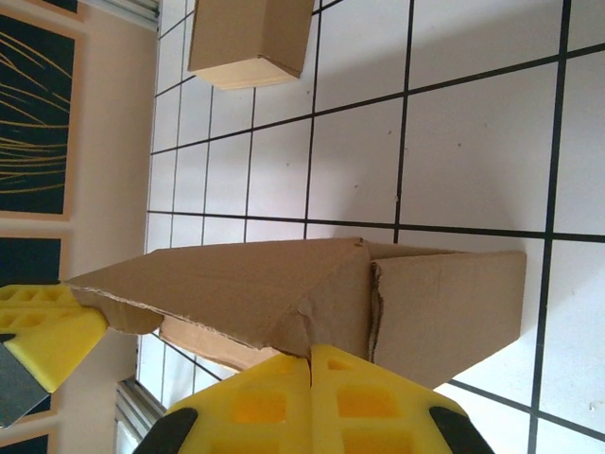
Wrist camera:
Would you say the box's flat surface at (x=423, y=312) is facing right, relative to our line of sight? yes
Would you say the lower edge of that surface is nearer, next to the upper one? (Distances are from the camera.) no
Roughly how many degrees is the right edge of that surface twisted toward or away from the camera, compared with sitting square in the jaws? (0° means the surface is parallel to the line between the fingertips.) 43° away
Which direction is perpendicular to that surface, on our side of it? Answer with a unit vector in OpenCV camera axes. [0.67, 0.09, -0.74]
